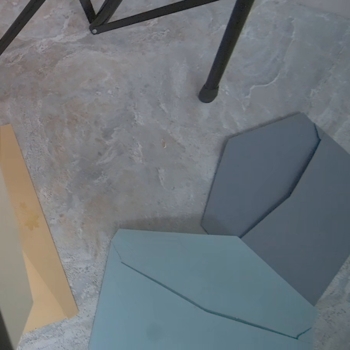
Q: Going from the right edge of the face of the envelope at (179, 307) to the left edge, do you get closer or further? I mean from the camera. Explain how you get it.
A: Normal (right, down, forward): (0.59, -0.12, -0.80)
Result: closer
